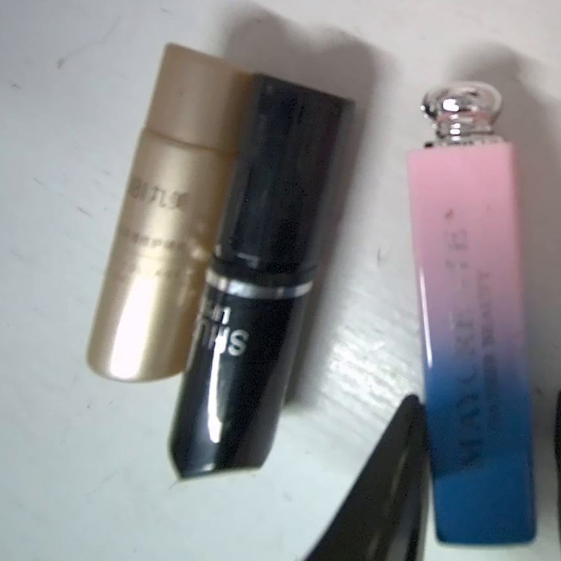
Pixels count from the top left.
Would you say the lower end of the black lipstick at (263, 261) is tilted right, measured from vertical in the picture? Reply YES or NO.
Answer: NO
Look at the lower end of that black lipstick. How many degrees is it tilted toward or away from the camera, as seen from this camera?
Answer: 22° away from the camera
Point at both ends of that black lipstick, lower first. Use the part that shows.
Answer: (214, 476) and (303, 85)
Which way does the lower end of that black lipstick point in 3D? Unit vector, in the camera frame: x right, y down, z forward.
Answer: (-0.17, 0.92, 0.36)
